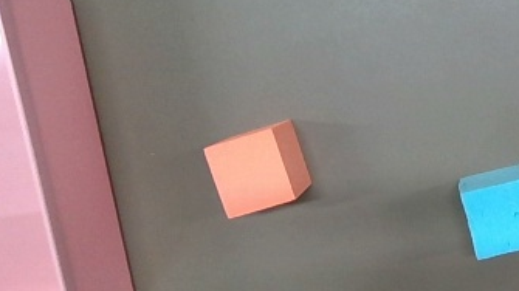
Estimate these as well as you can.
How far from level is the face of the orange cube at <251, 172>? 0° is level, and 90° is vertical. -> 2 deg
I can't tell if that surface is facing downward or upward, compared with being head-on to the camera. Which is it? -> downward
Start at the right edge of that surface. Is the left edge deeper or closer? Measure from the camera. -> deeper
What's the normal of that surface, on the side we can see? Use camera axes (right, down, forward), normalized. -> [-0.28, 0.14, -0.95]
